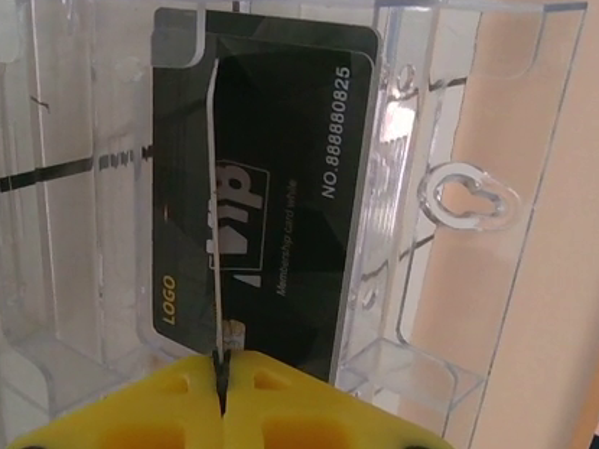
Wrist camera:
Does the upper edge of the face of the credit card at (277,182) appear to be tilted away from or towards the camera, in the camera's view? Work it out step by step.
Normal (right, down, forward): x=-0.39, y=0.39, z=-0.84
Result: Towards the camera.
